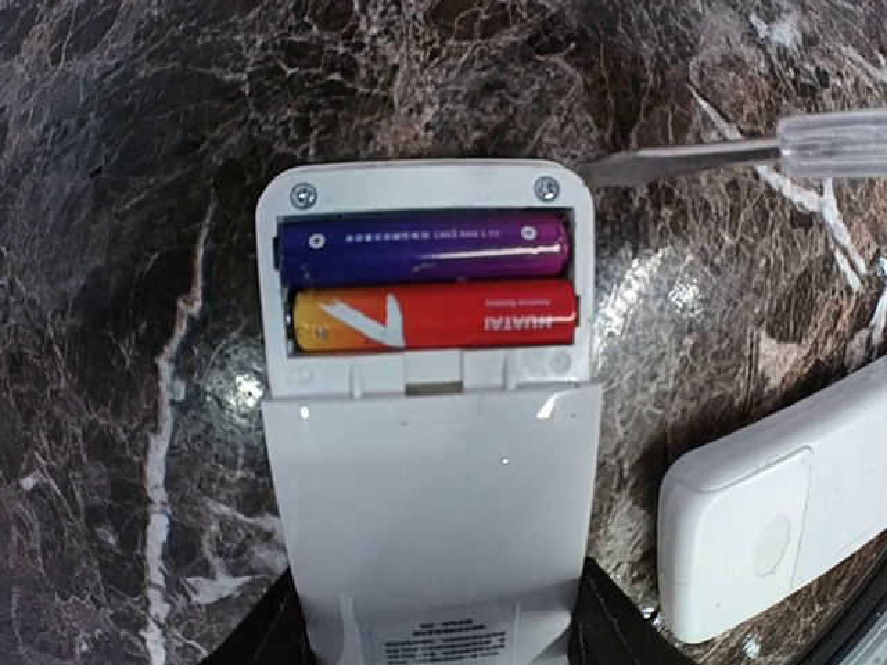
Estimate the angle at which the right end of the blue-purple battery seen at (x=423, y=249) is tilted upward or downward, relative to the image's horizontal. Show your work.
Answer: Ends: right (x=569, y=246); left (x=277, y=258)
Result: 2° upward
